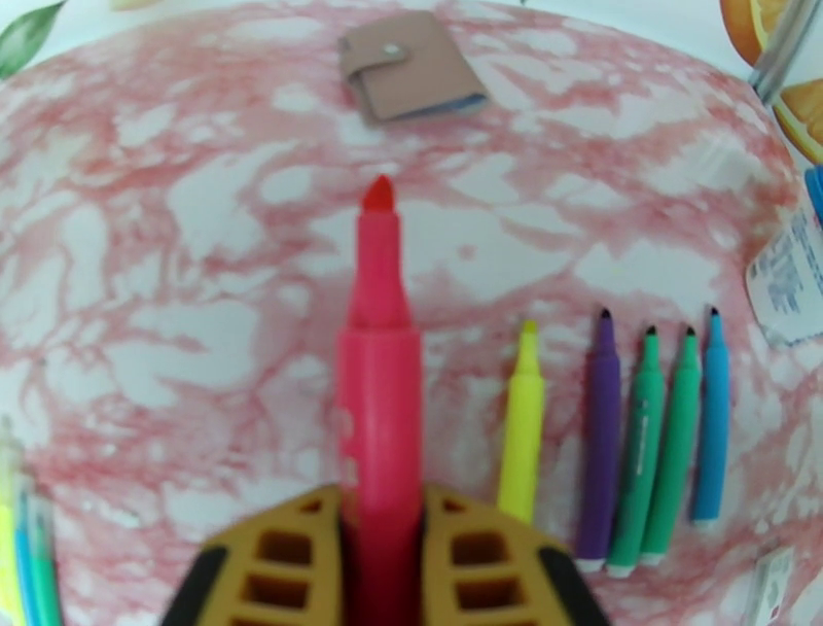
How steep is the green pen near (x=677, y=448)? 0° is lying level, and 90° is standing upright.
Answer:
1 deg
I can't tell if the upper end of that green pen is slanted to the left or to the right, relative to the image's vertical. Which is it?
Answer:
Right
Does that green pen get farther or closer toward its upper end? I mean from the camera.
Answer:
Farther
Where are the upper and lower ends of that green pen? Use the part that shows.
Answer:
(x=690, y=327) and (x=647, y=564)
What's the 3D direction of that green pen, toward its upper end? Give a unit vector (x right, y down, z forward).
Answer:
(0.31, -0.88, 0.36)
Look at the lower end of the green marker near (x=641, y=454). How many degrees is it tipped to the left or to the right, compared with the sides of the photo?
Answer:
7 deg left
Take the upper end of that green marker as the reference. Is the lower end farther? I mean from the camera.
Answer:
No
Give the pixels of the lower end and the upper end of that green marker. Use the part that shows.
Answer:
(x=617, y=577) and (x=649, y=326)
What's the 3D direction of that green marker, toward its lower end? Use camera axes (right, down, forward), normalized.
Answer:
(-0.22, 0.90, -0.38)
